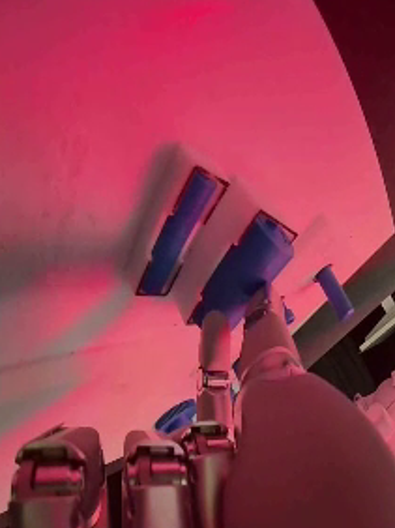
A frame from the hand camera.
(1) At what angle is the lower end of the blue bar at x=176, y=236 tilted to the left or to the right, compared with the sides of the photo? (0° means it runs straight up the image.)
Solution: To the left by 25 degrees
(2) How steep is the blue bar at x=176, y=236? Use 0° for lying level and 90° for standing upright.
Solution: 1 degree
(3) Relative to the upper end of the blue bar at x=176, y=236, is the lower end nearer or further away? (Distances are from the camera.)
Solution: Further away
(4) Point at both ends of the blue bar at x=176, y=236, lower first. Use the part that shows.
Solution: x=148, y=300 and x=207, y=173
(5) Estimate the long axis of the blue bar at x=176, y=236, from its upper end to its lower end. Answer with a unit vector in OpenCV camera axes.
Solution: (-0.48, 0.72, 0.51)
